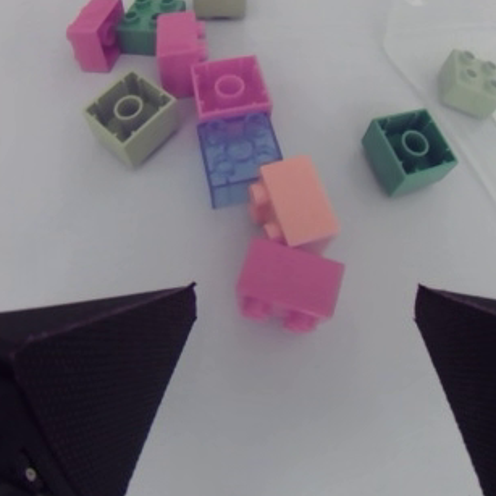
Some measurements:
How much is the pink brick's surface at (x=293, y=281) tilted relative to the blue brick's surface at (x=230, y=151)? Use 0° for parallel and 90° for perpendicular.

2 degrees.

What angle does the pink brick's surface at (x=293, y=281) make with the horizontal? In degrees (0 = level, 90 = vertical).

1 degree.

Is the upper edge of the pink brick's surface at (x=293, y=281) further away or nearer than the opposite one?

Further away.

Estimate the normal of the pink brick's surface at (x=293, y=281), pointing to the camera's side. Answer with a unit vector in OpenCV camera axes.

(0.00, -0.30, -0.95)

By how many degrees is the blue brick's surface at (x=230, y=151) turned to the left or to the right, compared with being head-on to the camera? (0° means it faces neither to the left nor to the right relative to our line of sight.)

0 degrees.

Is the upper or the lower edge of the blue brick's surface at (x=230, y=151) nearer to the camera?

The lower edge.

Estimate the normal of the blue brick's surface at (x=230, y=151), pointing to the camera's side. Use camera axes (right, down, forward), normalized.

(0.03, -0.28, -0.96)

